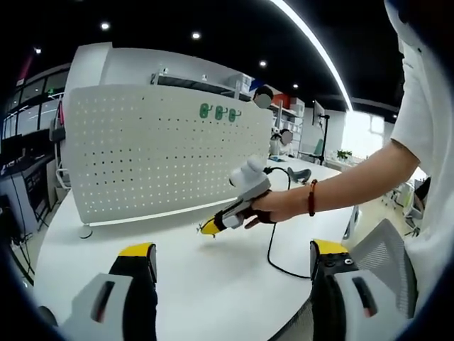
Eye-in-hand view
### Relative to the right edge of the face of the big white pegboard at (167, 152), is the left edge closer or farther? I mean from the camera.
Closer

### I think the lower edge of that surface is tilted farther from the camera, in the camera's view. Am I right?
Yes

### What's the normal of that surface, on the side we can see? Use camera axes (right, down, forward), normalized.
x=0.59, y=0.27, z=-0.76

